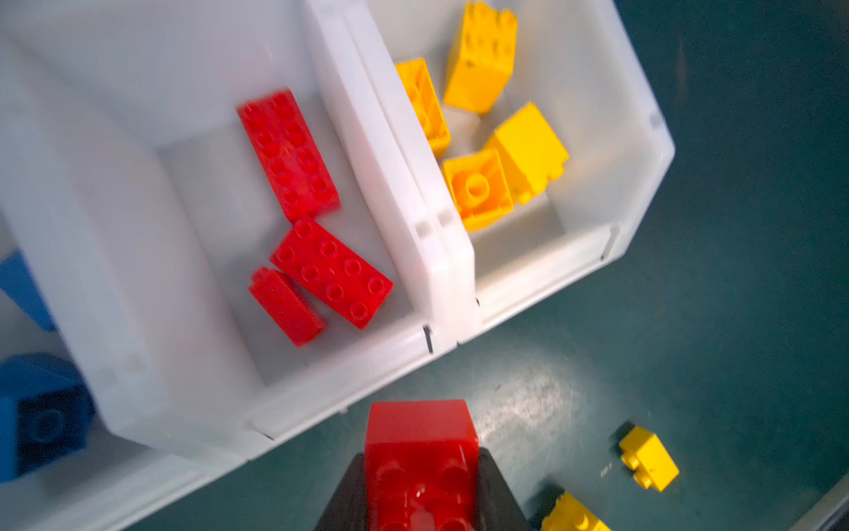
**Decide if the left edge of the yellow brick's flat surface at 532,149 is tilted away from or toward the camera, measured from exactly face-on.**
toward

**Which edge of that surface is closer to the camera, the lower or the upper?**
lower

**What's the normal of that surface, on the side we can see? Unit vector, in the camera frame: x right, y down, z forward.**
[0.21, -0.13, -0.97]

